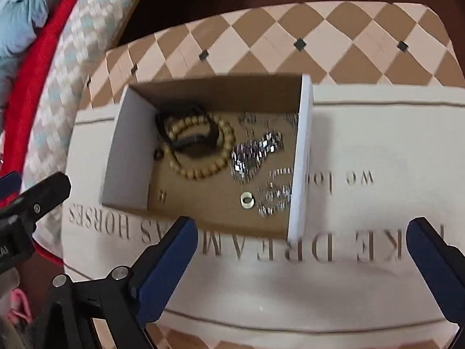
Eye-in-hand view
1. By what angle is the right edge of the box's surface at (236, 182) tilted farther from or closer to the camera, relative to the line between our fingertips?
Closer by 5 deg
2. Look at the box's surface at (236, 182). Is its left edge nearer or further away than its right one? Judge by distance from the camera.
Further away
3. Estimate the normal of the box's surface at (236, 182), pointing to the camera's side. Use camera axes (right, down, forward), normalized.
[-0.34, -0.16, -0.93]
